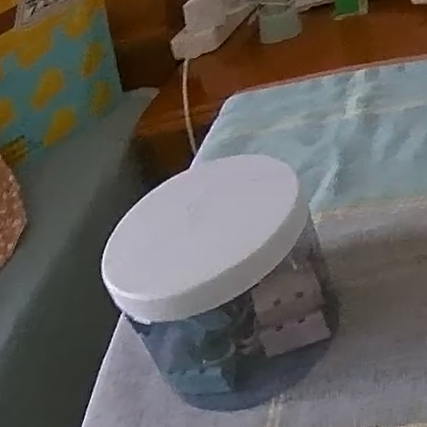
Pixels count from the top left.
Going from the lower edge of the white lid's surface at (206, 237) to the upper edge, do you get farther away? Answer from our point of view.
yep
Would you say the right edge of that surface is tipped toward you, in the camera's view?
yep
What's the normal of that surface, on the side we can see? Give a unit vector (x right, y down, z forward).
x=-0.36, y=-0.80, z=-0.49
